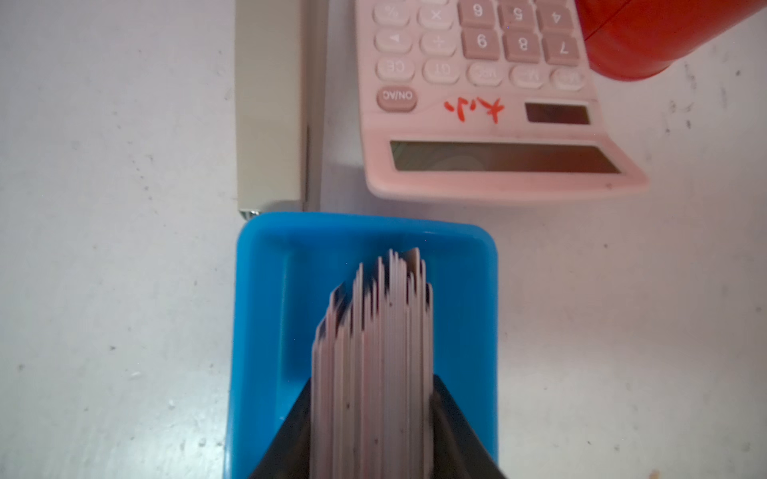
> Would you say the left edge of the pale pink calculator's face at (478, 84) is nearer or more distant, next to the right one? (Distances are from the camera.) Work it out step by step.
Normal (right, down, forward): x=0.17, y=-0.21, z=-0.96
Result: nearer
